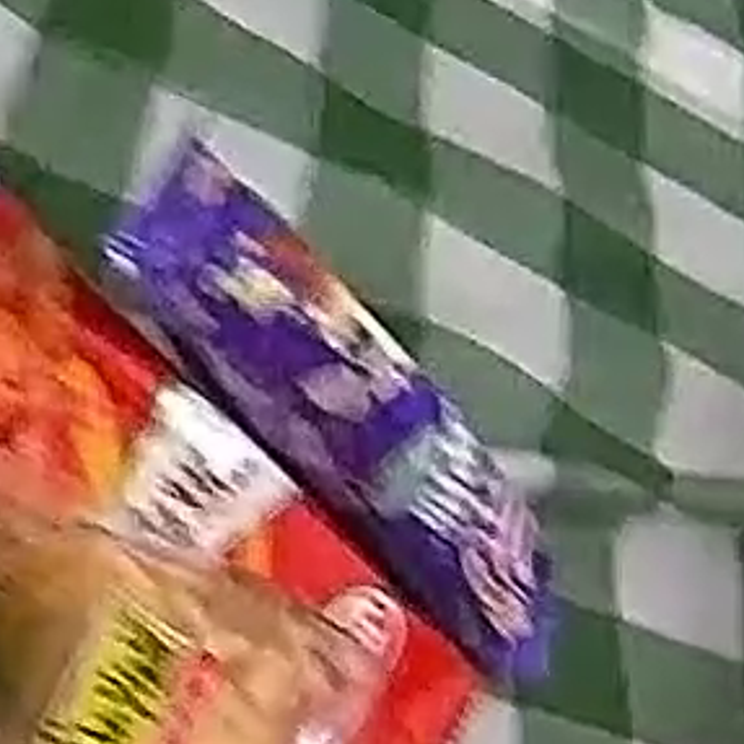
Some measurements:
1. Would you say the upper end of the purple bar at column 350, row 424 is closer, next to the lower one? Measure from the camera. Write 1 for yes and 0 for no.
1
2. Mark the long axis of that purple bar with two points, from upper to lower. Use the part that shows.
column 128, row 194 and column 565, row 659
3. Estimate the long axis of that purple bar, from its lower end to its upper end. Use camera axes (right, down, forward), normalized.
[-0.60, -0.64, -0.48]
